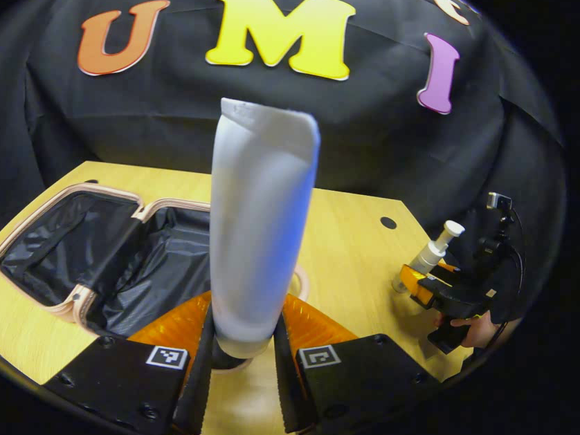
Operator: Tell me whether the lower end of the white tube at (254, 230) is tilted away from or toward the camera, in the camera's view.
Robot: Away from the camera.
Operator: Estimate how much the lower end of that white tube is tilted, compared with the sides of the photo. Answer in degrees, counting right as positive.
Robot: -6
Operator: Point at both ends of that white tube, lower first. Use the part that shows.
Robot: (239, 358) and (267, 100)
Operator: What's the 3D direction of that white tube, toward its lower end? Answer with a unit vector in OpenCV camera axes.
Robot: [-0.14, 0.91, 0.40]
